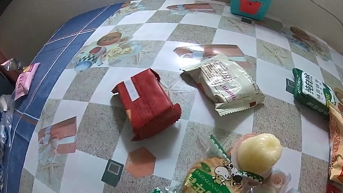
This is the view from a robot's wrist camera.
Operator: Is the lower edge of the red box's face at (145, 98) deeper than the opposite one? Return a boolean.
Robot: False
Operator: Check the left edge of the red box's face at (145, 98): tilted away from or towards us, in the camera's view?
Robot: Away
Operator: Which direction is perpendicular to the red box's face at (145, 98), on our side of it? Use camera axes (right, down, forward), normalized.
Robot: (-0.24, -0.49, -0.84)
